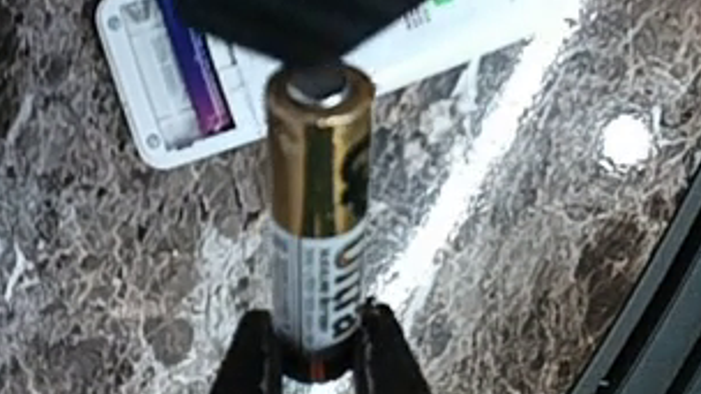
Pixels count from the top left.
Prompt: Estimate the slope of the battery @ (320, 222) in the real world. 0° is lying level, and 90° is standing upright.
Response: 34°

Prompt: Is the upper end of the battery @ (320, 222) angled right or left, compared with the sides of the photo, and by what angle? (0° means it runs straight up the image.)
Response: 1° right

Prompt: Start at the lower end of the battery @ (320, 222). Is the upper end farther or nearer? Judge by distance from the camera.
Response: nearer

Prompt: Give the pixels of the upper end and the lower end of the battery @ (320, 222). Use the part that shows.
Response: (323, 63) and (316, 381)

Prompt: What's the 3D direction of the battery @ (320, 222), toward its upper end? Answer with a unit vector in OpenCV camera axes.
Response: (0.03, -0.75, -0.66)

